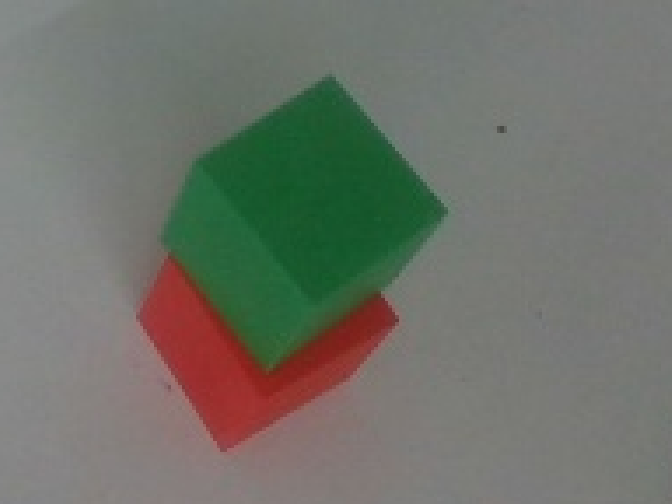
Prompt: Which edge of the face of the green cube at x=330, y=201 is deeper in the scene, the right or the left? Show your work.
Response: Normal (right, down, forward): [0.23, -0.40, -0.89]
Result: Right

